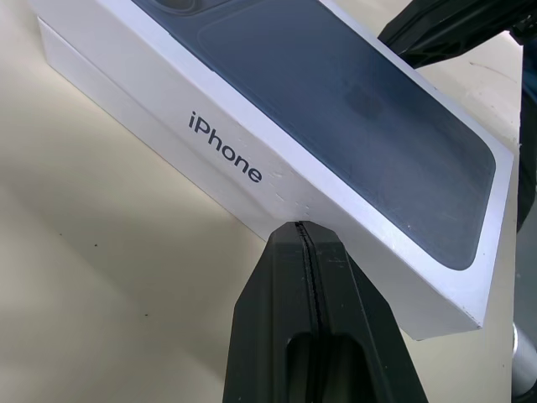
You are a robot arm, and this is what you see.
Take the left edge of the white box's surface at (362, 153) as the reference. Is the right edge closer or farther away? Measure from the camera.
Farther away.
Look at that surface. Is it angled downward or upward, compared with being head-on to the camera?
Upward.
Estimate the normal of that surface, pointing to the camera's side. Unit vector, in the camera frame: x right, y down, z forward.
[0.38, -0.46, -0.80]
